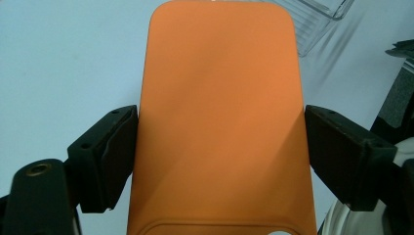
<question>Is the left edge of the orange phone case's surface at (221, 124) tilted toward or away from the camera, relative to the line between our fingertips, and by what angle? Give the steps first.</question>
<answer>Normal (right, down, forward): x=0.01, y=-0.28, z=-0.96
Line between the fingertips: x=1.00, y=0.00, z=0.00
Result: 1° toward</answer>
